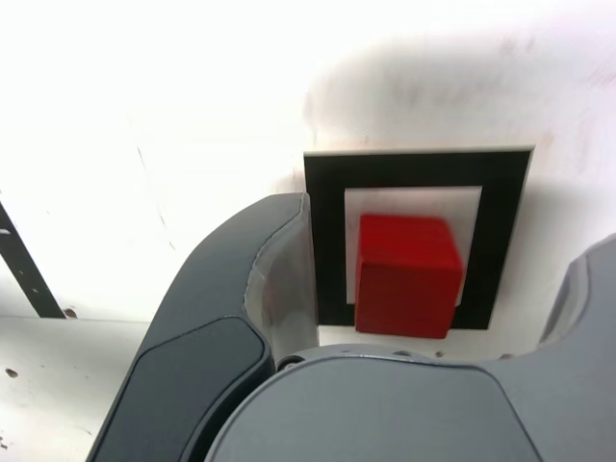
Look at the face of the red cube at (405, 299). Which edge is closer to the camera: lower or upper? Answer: Upper.
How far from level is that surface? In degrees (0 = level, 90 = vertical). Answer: 3 deg.
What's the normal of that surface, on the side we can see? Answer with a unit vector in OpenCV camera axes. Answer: [-0.14, 0.48, -0.86]
